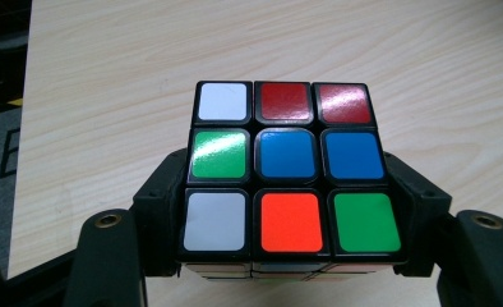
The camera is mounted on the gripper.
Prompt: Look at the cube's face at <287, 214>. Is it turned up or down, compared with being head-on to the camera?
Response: up

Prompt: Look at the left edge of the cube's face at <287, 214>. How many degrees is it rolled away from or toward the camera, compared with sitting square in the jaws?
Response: 0 degrees

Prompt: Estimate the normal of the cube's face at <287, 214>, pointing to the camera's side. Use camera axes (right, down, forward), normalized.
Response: (-0.01, -0.51, -0.86)

